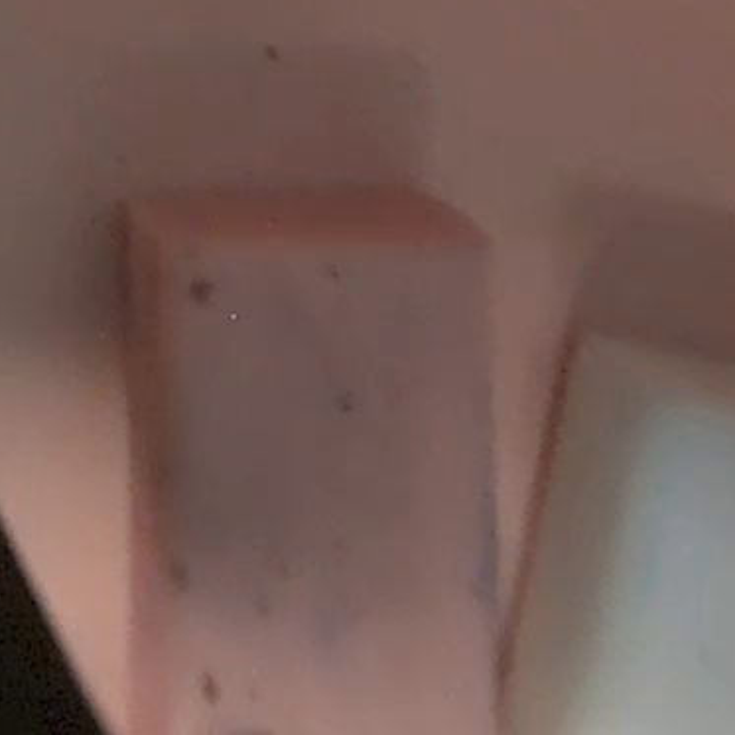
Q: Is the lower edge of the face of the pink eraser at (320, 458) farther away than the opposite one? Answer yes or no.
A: yes
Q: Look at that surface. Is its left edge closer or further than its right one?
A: closer
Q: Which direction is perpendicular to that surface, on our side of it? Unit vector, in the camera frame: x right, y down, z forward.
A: [0.43, 0.43, -0.79]
